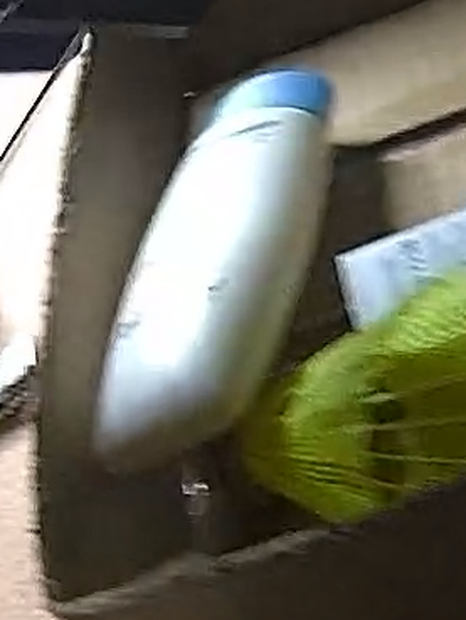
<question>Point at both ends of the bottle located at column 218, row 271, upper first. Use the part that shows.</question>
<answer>column 297, row 65 and column 151, row 482</answer>
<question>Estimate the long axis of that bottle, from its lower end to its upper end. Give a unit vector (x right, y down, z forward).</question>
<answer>(0.21, -0.69, 0.70)</answer>
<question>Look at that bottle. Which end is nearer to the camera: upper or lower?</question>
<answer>Lower</answer>
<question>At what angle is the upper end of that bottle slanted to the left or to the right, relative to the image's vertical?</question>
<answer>Right by 19°</answer>
